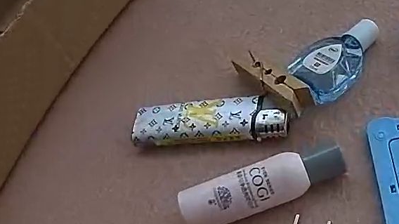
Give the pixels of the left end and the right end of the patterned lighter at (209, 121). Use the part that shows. (131, 130) and (288, 115)
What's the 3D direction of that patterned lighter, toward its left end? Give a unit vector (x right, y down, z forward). (-0.93, 0.09, 0.37)
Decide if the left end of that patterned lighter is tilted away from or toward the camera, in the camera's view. Away.
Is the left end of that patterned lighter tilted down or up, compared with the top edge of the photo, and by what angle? 6° down.
